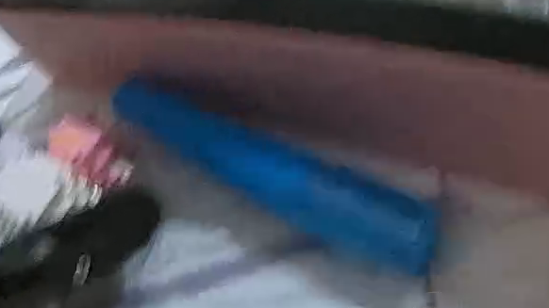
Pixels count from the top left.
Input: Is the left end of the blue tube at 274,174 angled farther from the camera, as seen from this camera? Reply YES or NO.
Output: YES
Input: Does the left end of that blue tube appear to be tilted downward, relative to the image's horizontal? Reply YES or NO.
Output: NO
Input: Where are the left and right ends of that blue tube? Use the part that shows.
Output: 116,90 and 434,256
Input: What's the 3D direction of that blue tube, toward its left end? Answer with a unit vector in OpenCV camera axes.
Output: x=-0.75, y=-0.37, z=0.55
